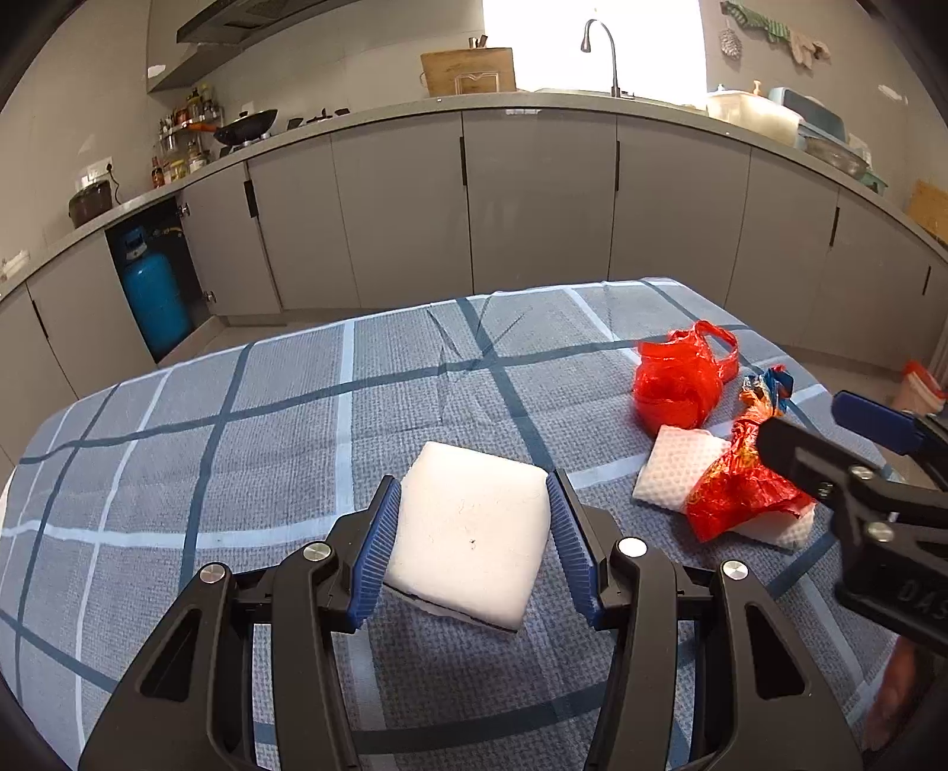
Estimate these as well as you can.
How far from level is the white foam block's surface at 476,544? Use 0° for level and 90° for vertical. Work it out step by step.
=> Normal (right, down, forward): x=-0.01, y=-0.66, z=-0.75
Up: x=-0.06, y=-0.77, z=-0.64
Result: 9 deg
